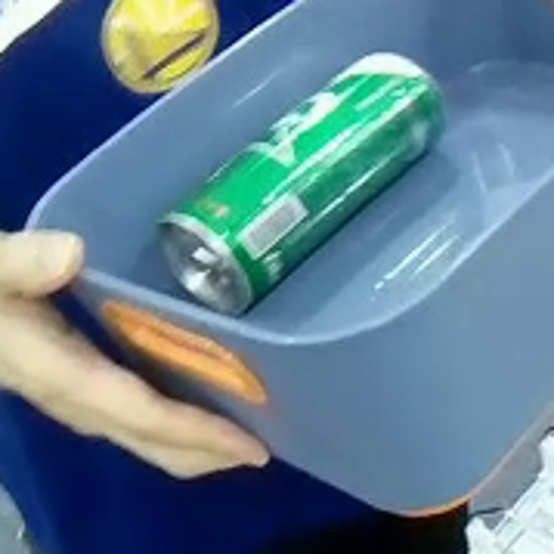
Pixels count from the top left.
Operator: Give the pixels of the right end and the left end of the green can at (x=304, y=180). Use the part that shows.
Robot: (x=429, y=76) and (x=184, y=289)
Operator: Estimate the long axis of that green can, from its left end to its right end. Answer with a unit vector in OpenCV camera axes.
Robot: (0.67, -0.65, 0.37)
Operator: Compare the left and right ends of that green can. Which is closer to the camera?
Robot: Left.
